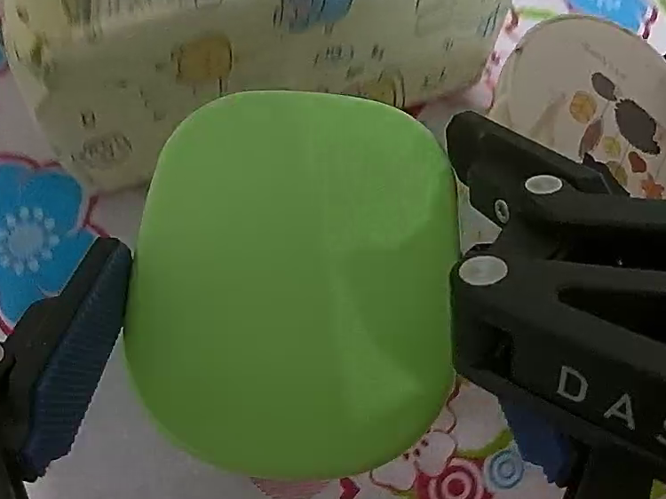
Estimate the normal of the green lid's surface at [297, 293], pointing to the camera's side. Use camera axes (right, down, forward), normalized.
[0.05, -0.27, -0.96]

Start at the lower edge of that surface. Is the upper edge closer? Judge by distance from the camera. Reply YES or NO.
NO

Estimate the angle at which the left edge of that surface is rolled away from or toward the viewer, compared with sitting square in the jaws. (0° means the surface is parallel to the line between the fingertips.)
2° away from the viewer.

